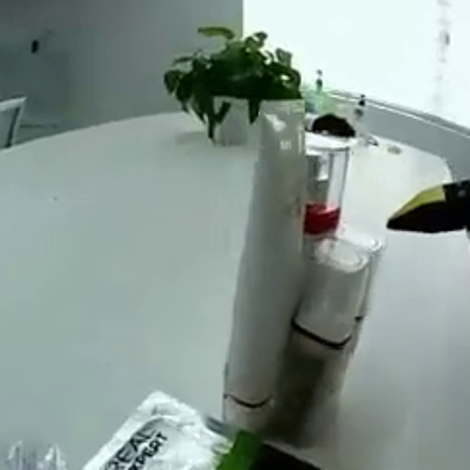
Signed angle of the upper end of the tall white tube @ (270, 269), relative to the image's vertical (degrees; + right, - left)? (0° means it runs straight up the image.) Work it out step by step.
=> Ends: upper (285, 111); lower (242, 427)
Result: 8
